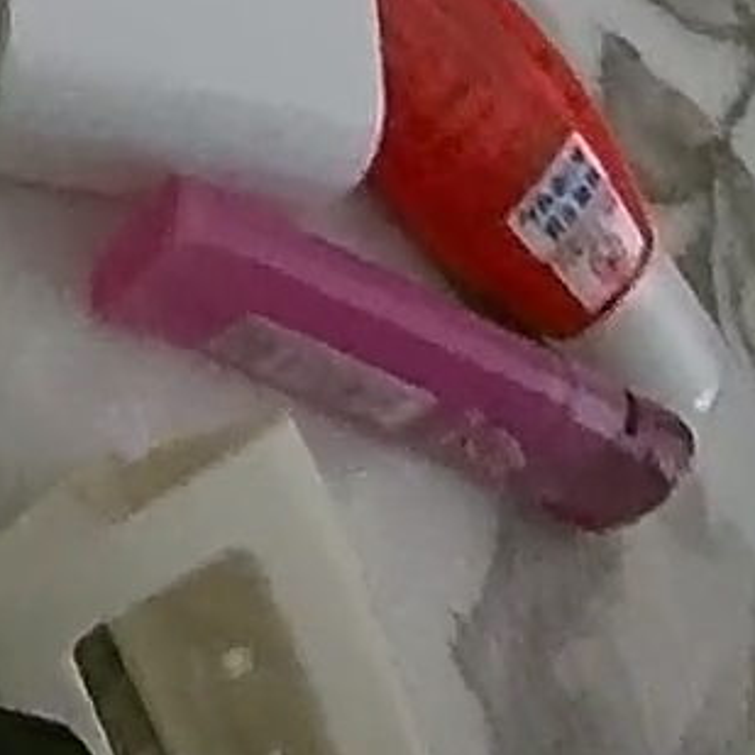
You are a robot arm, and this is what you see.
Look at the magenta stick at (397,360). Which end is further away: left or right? the right end
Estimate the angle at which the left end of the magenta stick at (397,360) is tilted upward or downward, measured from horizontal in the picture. 27 deg upward
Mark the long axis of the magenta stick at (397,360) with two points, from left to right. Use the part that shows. (116,221) and (669,505)
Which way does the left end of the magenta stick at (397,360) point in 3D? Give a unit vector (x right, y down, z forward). x=-0.76, y=-0.36, z=-0.55
